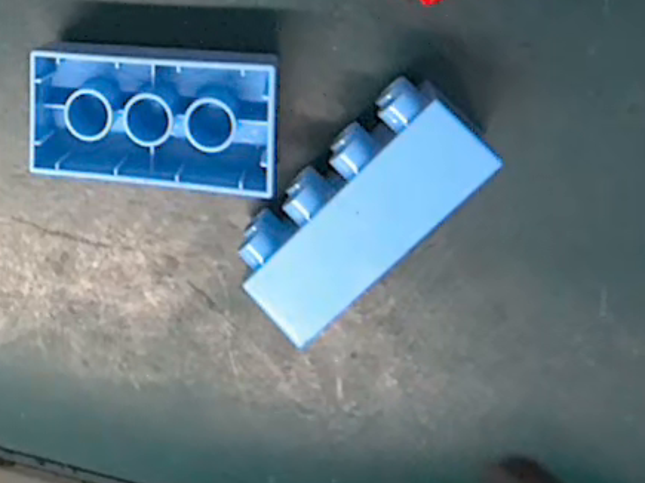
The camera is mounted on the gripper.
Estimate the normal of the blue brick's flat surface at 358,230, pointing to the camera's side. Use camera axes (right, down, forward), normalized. x=-0.01, y=0.27, z=-0.96
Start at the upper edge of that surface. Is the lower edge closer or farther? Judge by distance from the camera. farther
